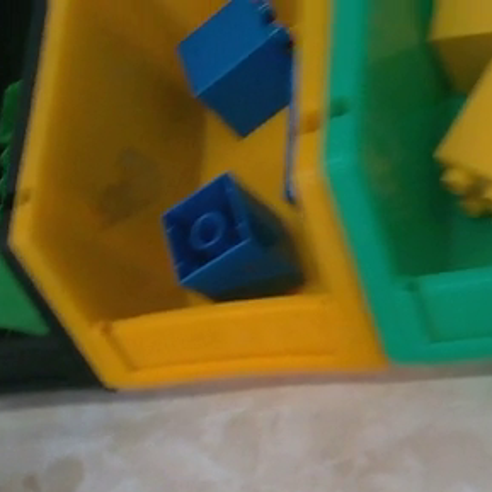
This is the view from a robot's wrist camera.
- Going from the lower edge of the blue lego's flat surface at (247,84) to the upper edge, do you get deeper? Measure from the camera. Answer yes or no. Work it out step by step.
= Normal (right, down, forward): [0.25, 0.73, -0.64]
Result: no
